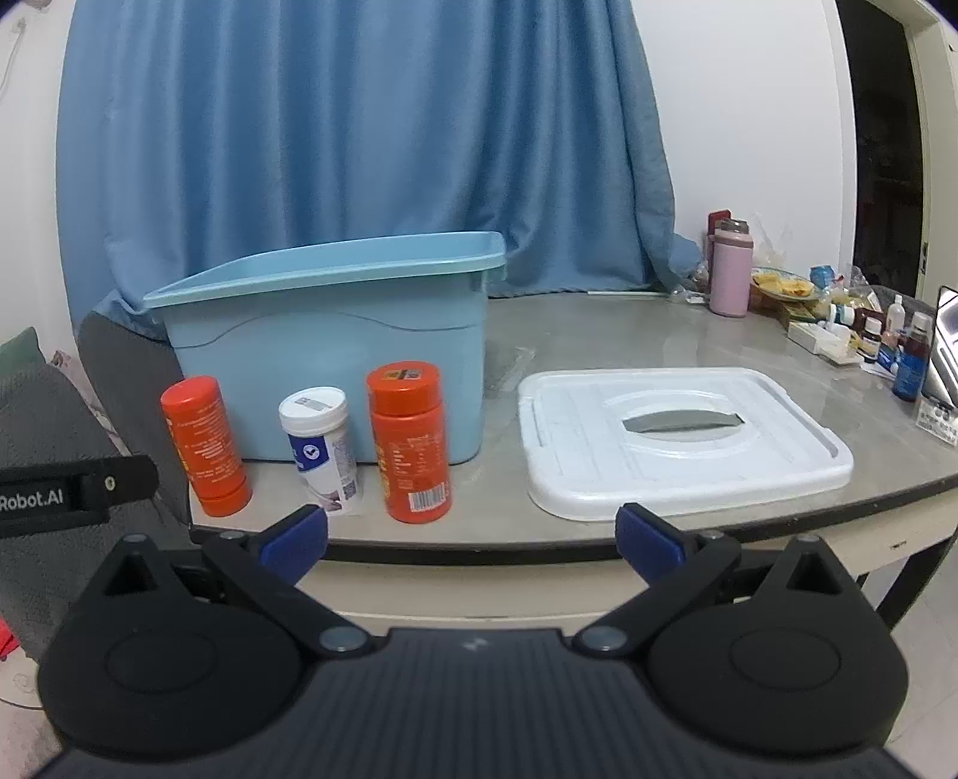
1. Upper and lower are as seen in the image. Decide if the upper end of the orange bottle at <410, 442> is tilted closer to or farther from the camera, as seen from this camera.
closer
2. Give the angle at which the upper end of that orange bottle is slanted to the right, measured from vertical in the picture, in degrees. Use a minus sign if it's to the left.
-7
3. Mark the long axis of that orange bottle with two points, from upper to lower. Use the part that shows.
<401, 361> and <420, 523>
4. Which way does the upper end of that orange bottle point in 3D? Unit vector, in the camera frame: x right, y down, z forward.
x=-0.04, y=-0.93, z=-0.35
